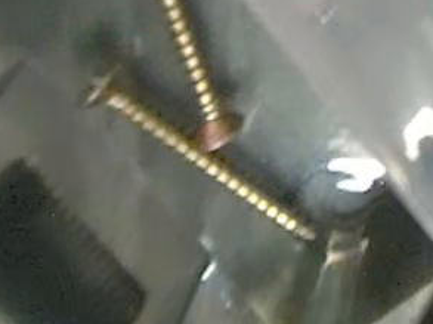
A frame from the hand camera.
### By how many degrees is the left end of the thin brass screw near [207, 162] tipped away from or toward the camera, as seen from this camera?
toward by 12°

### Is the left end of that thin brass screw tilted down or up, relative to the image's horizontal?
up

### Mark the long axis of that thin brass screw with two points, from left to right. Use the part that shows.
[93, 80] and [317, 242]

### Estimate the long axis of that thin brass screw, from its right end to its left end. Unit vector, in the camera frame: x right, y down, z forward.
[-0.79, -0.58, -0.20]

